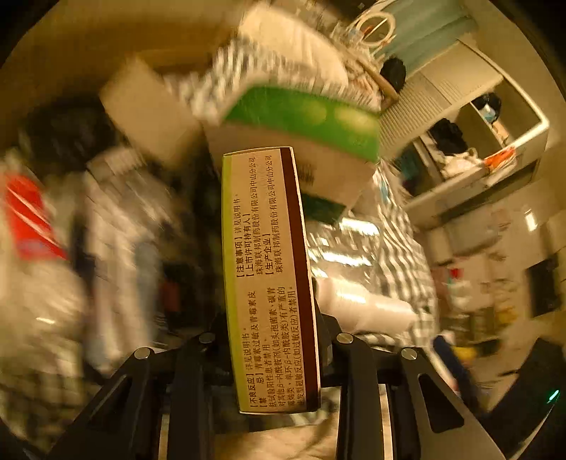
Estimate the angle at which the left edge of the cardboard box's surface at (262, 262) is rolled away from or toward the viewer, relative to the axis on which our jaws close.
Away from the viewer by 5 degrees
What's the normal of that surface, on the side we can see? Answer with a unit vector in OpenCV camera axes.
[-0.04, -0.28, -0.96]
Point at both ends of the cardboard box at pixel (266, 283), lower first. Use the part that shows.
(281, 415) and (254, 149)
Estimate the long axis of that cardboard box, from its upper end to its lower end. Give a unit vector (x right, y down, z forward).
[0.11, 0.95, -0.29]
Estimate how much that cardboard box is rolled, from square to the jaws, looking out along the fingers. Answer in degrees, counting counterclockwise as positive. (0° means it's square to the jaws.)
7
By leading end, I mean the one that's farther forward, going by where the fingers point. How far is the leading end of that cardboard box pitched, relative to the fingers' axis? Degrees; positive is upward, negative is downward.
61
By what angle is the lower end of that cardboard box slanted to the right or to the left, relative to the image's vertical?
To the right by 6 degrees
